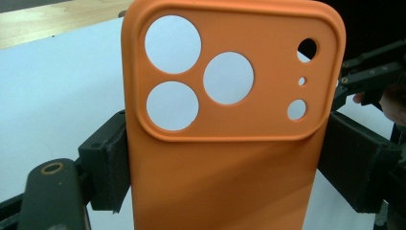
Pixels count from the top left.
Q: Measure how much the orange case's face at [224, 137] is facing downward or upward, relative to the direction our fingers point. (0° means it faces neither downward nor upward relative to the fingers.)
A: 1 deg down
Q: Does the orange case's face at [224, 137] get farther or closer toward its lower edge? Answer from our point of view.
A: farther
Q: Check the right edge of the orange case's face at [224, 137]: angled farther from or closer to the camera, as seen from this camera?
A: farther
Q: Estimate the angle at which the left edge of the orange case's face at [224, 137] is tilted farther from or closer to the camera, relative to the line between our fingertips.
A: 6 deg closer
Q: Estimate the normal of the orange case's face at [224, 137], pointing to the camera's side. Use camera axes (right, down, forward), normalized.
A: (0.10, 0.31, -0.94)
